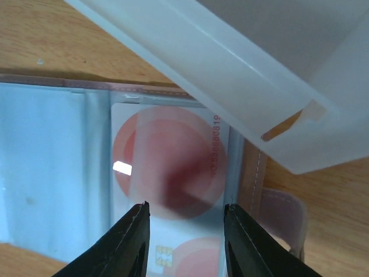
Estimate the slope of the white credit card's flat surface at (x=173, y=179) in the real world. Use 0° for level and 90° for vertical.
1 degree
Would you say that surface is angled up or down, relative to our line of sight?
down
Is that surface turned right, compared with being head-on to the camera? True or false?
false
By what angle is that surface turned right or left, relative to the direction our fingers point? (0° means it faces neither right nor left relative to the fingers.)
left by 14 degrees
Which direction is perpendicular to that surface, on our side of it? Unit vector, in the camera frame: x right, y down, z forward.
[-0.25, 0.21, -0.95]
